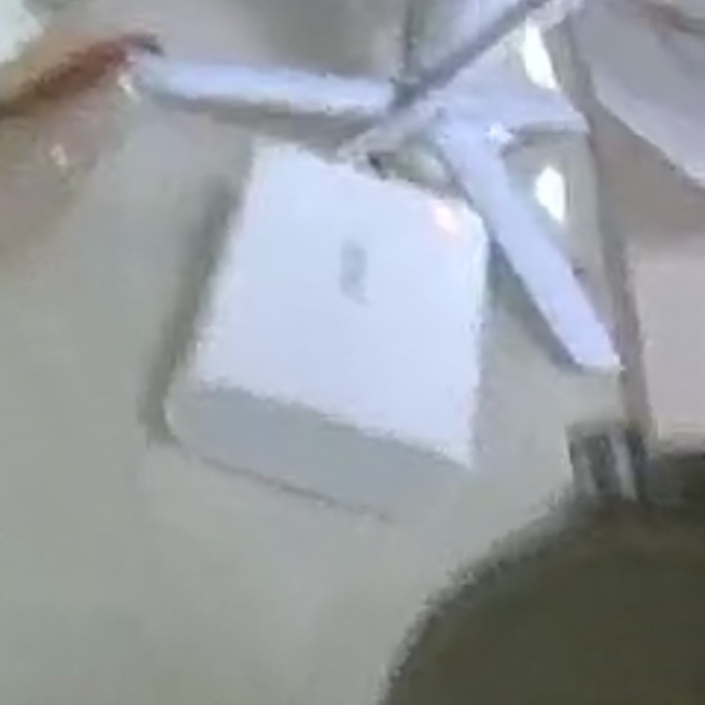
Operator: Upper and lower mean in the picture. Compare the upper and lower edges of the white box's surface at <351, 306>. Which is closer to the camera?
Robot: lower
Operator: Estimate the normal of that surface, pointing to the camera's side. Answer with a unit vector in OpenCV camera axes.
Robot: x=0.29, y=-0.83, z=-0.47
